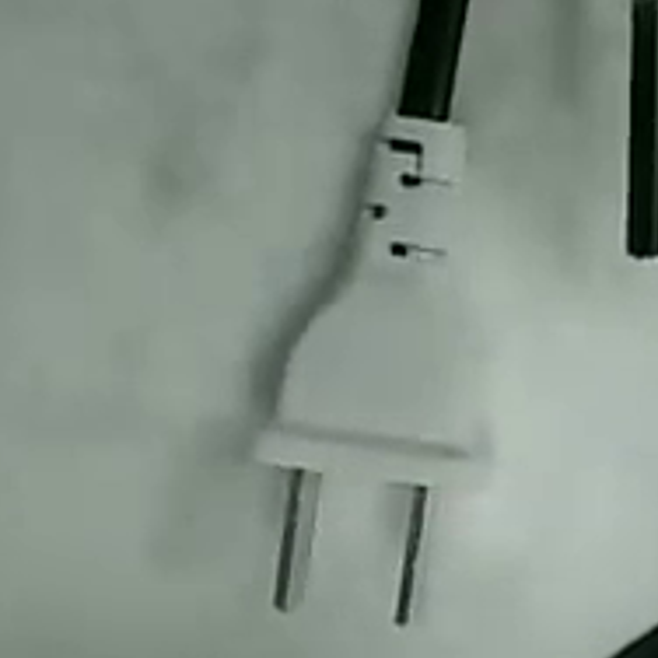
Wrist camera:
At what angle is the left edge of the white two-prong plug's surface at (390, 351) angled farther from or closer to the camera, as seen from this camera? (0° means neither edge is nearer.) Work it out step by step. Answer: Normal (right, down, forward): (-0.28, 0.14, -0.95)
Result: farther from the camera by 15 degrees
